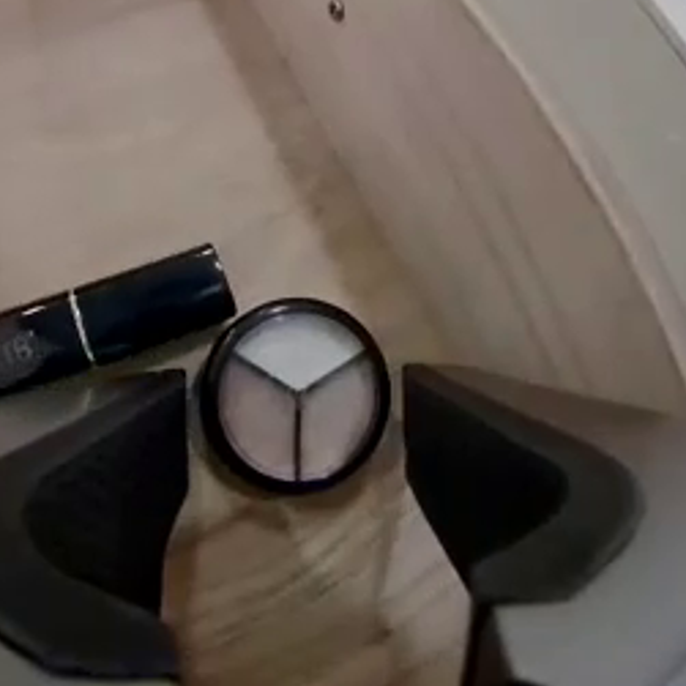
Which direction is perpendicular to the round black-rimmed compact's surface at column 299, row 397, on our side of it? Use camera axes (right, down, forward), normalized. x=0.21, y=-0.09, z=-0.97
